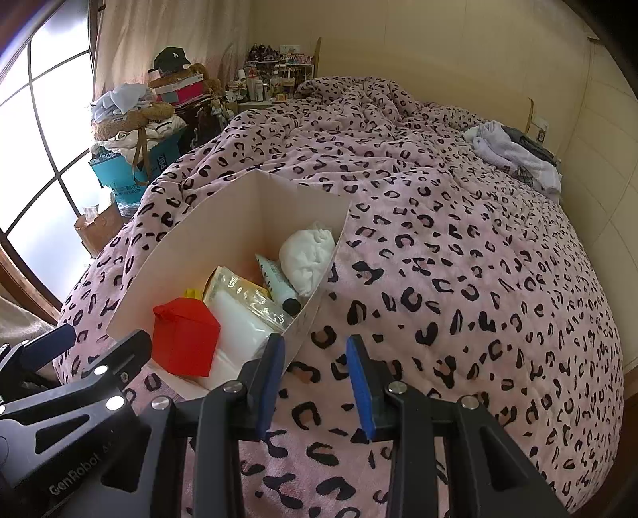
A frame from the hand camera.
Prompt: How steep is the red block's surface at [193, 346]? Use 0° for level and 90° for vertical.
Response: 61°.

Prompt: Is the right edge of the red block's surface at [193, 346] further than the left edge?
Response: Yes.

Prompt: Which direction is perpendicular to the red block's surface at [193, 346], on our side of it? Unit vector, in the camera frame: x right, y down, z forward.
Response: (0.82, -0.04, -0.57)

